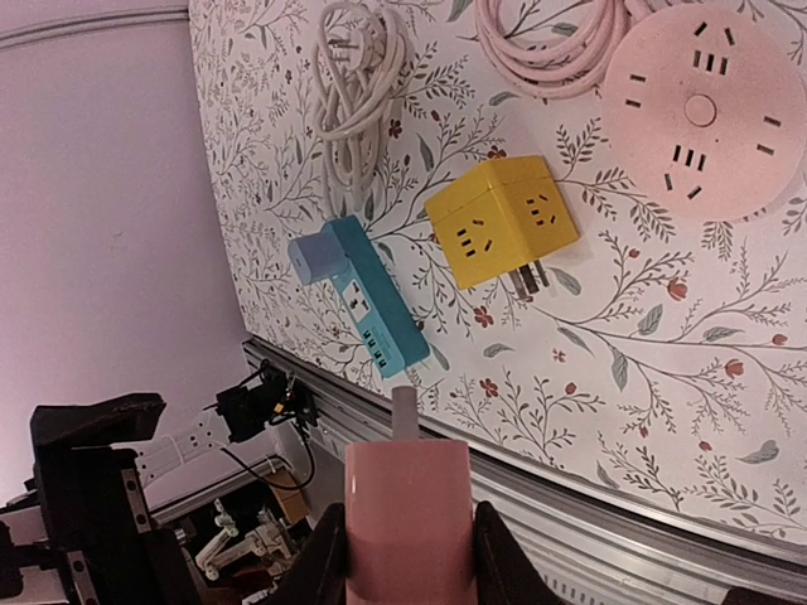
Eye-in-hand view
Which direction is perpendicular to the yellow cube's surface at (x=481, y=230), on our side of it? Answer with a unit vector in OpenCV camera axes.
x=-0.75, y=0.30, z=-0.59
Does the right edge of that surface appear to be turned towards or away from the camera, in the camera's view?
towards
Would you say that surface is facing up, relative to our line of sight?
no
